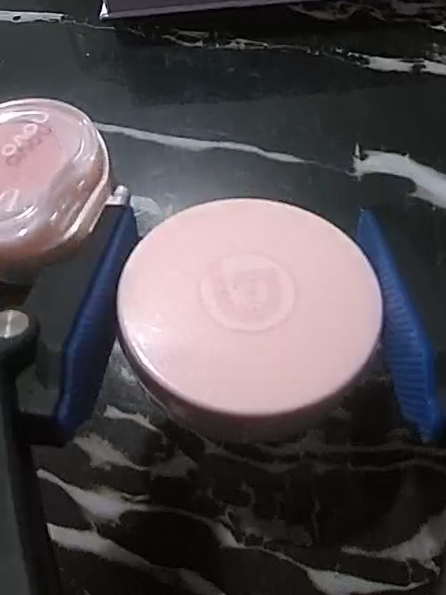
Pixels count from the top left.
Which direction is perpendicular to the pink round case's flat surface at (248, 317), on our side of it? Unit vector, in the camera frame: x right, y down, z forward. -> [-0.02, -0.47, -0.88]
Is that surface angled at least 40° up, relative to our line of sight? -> No.
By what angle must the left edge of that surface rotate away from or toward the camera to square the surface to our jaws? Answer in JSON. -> {"turn": "none", "degrees": 0}
